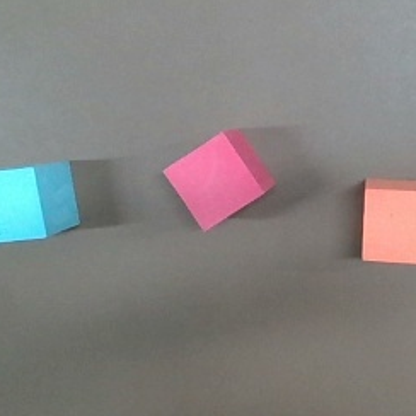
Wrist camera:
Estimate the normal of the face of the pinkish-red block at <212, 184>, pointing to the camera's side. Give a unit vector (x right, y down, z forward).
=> x=-0.28, y=0.17, z=-0.94
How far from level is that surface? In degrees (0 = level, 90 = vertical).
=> 1°
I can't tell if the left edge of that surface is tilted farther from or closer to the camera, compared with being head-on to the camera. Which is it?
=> farther
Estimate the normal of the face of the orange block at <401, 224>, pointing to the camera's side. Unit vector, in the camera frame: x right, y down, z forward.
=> x=-0.28, y=0.14, z=-0.95
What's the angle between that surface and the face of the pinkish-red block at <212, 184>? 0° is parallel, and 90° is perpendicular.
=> 2°
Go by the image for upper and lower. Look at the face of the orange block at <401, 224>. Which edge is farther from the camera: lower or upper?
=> lower
